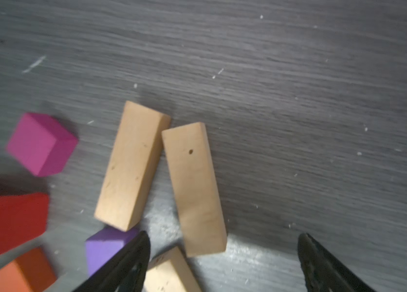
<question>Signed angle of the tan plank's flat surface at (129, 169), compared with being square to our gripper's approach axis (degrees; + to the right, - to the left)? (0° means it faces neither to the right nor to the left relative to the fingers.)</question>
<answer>-6</answer>
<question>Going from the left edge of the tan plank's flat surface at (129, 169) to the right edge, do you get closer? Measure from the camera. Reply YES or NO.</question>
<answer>YES</answer>
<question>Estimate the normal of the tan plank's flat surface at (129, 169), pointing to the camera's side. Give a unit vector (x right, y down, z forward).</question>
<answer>[-0.21, 0.05, -0.98]</answer>
